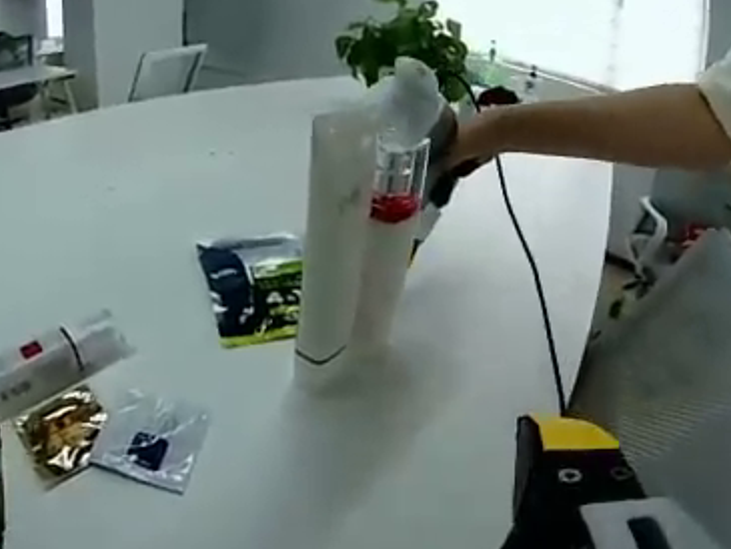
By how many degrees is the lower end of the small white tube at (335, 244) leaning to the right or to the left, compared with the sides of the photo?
7 degrees left
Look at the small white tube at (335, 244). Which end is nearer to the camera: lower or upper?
upper
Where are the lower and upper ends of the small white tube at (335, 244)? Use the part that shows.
(314, 384) and (350, 103)
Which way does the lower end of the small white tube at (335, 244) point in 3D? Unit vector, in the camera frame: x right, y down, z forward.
(-0.15, 0.85, 0.50)
